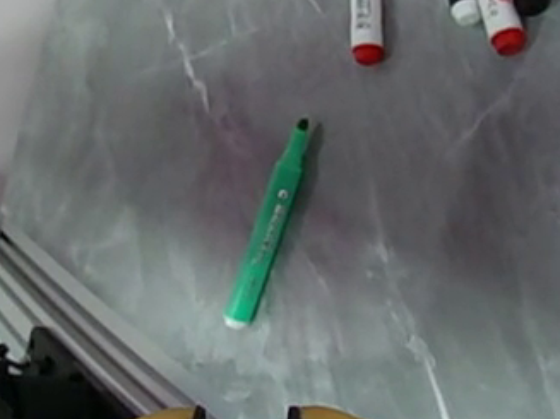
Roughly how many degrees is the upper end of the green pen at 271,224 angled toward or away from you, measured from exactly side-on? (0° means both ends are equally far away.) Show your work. Ends: upper 305,118; lower 235,329
Axis, lower to upper (right, down, forward): (0.31, -0.94, -0.13)
Result: Toward me by 9 degrees
